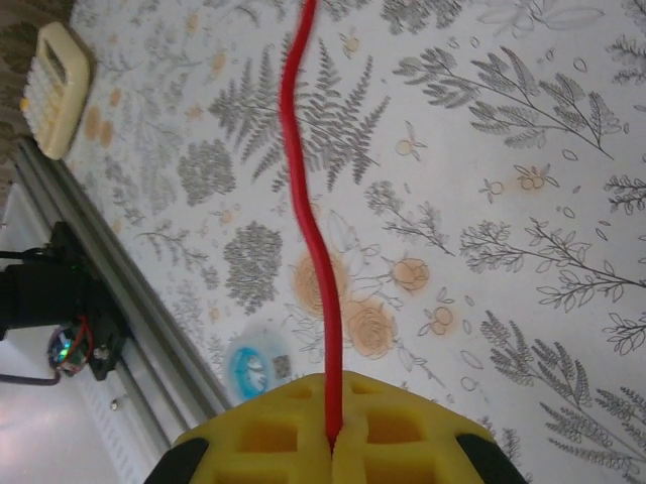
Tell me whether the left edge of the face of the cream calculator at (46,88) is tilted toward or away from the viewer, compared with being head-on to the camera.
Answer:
away
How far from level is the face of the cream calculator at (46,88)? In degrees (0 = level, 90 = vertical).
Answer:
2°
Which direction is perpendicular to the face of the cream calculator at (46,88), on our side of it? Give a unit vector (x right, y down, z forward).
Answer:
x=-0.58, y=-0.05, z=-0.82
